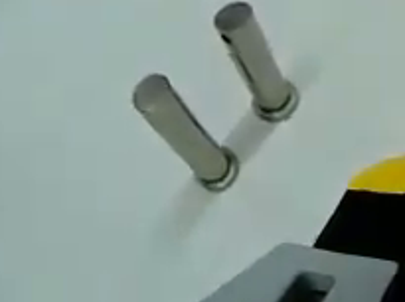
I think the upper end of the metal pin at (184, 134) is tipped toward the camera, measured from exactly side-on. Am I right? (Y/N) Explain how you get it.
Ends: upper (141, 81); lower (231, 183)
Axis, lower to upper (right, down, forward): (-0.48, -0.50, -0.72)
Result: Y

